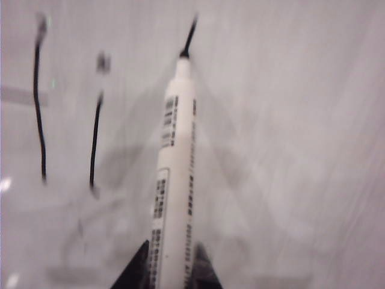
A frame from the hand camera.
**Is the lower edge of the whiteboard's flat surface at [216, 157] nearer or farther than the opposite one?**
farther

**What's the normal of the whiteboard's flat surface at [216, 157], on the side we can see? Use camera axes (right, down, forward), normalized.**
x=-0.03, y=0.36, z=-0.93

